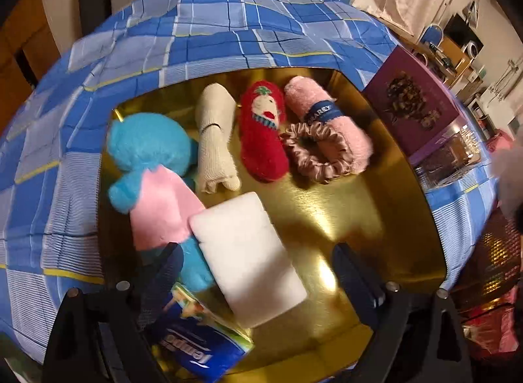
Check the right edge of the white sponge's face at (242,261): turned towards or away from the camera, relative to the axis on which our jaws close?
away
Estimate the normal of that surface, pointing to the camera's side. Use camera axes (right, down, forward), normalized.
x=0.20, y=-0.24, z=-0.95
